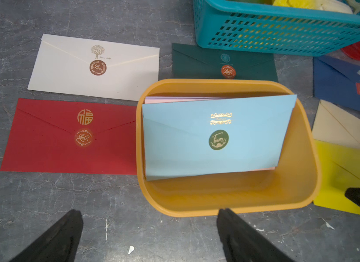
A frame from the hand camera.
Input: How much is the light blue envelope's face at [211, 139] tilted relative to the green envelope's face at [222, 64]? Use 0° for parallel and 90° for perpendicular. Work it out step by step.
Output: Normal (right, down, forward): (0.28, 0.32, -0.90)
Other normal: (0.29, -0.25, -0.93)
Result: 33 degrees.
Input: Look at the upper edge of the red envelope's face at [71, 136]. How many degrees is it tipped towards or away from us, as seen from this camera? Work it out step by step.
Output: Normal (right, down, forward): (0.29, -0.23, -0.93)
Result: Away from us by 12 degrees.
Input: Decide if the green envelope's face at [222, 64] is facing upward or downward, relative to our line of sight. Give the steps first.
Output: Normal (right, down, forward): (0.29, -0.25, -0.93)
Result: Upward.
